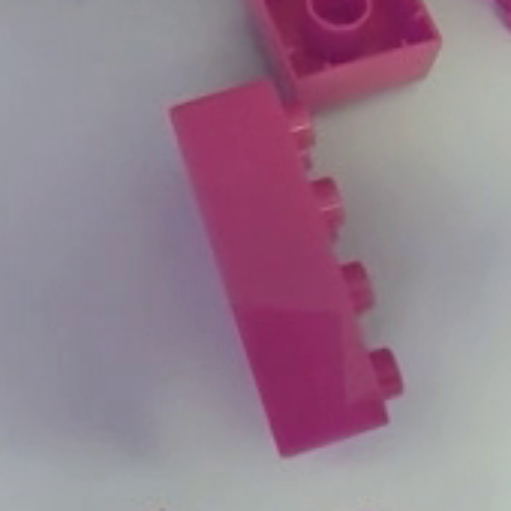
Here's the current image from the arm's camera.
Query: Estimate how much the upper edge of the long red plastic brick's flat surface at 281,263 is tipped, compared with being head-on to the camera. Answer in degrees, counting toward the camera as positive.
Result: -7
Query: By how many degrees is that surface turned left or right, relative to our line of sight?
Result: 0°
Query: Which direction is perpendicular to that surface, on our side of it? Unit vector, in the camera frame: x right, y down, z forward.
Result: (-0.05, -0.14, -0.99)
